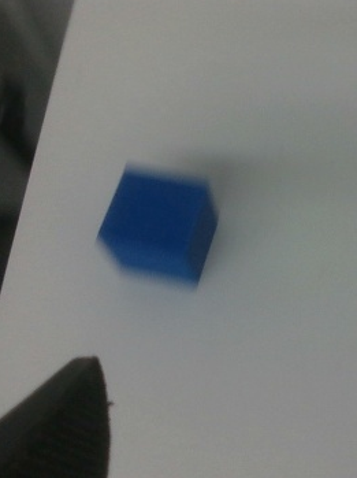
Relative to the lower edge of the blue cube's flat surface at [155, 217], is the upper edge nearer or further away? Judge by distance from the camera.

further away

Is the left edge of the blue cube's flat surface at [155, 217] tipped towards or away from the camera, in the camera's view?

away

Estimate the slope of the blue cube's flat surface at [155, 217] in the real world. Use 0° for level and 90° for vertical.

2 degrees

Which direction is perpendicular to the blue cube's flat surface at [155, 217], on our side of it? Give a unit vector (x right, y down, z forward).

x=-0.23, y=-0.45, z=-0.87

